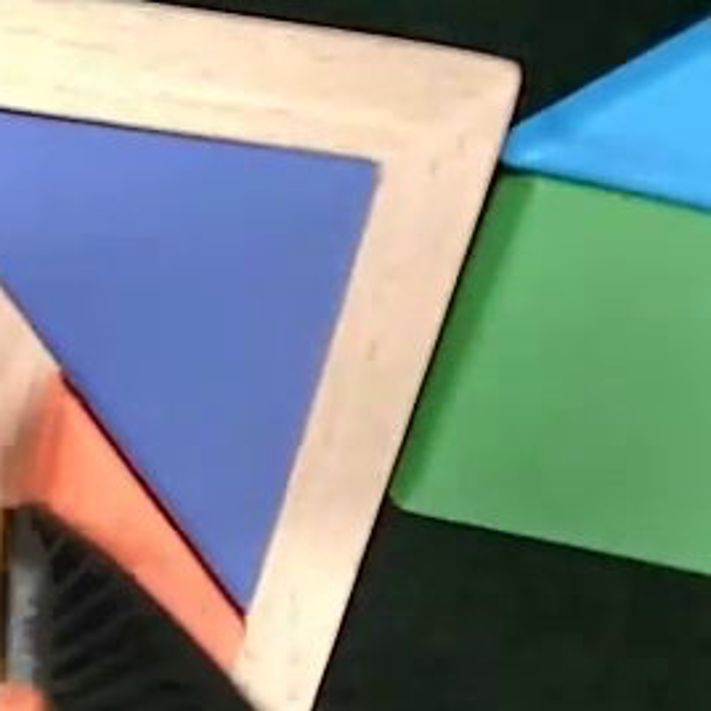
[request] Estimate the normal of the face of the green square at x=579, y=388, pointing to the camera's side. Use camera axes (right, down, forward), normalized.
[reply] x=0.22, y=0.34, z=-0.92
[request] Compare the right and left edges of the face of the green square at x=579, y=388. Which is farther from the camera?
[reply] Right.
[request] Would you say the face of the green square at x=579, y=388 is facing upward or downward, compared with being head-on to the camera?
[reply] Down.
